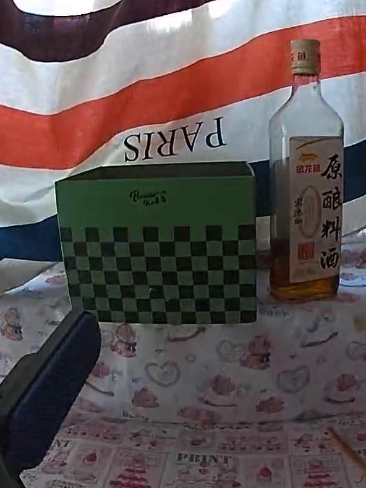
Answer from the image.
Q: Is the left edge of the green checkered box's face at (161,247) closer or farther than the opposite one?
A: Farther.
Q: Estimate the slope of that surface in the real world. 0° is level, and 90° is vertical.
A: 86°.
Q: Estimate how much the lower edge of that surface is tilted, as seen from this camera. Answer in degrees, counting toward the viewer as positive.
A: -19
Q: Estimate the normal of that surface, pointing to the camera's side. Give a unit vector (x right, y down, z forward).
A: (-0.11, 0.31, -0.94)
